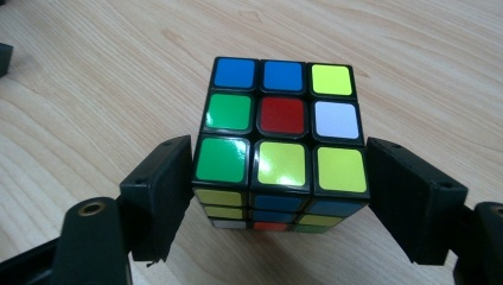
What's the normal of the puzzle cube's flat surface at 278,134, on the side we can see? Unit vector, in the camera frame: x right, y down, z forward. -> [0.01, -0.44, -0.90]
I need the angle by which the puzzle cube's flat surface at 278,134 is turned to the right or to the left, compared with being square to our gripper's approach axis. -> 0 deg
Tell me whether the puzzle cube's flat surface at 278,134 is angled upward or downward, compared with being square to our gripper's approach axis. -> Up
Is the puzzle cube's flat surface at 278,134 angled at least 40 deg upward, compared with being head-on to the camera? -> No
